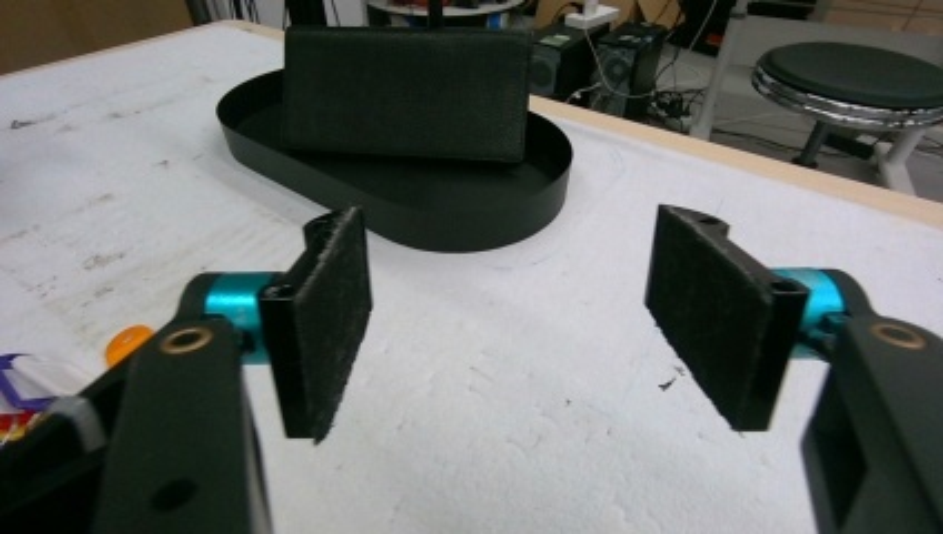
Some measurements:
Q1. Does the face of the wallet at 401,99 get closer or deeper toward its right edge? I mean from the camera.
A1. Closer.

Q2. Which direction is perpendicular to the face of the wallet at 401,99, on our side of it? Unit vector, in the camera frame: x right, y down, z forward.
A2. (-0.14, 0.11, -0.98)

